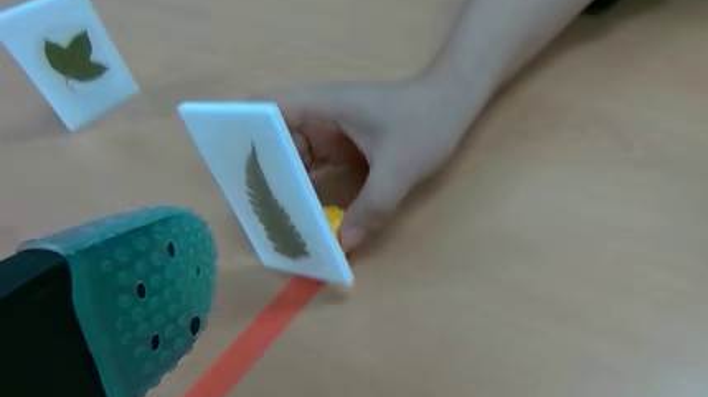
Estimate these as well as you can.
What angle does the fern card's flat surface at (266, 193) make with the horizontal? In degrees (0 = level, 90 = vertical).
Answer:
83 deg
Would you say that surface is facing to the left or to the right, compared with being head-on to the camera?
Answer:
to the left
